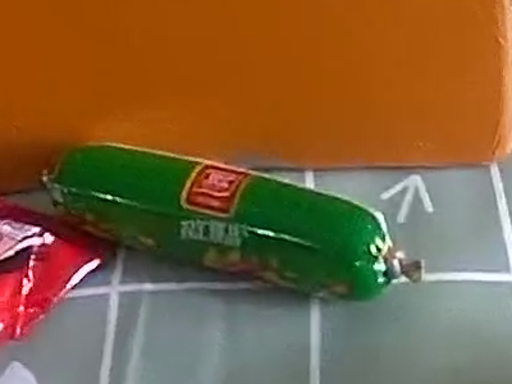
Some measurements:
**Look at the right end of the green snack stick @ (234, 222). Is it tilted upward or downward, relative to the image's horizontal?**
downward

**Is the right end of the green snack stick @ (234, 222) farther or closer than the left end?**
closer

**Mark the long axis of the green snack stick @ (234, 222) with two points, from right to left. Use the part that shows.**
(419, 276) and (45, 179)

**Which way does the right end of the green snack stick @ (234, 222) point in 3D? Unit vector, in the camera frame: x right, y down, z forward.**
x=0.93, y=0.20, z=-0.31

